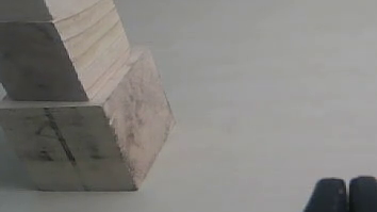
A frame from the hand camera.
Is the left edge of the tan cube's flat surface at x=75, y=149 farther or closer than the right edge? Farther
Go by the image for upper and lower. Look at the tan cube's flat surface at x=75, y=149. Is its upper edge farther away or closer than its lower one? Closer
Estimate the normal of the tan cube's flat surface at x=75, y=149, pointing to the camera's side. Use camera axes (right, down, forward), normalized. [-0.27, 0.63, -0.72]
